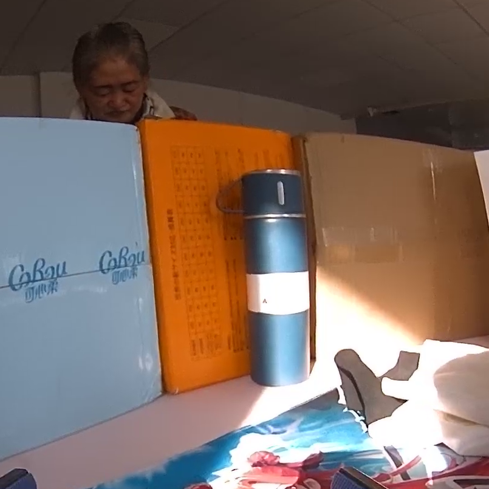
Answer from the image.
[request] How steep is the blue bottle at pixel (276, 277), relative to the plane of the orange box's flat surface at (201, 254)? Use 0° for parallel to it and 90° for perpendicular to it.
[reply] 2 degrees.
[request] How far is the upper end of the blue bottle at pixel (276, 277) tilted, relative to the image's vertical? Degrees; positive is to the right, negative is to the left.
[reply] -4
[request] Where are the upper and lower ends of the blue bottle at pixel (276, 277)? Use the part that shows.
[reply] (266, 169) and (282, 385)
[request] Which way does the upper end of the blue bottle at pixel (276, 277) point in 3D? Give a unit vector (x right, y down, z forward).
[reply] x=-0.08, y=-1.00, z=-0.04
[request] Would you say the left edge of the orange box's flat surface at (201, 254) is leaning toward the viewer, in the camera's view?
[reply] Yep.
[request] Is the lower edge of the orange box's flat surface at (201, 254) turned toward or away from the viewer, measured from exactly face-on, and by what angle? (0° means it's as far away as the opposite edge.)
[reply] Toward by 3 degrees.
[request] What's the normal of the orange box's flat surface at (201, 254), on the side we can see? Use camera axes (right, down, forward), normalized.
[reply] x=0.61, y=-0.05, z=-0.79
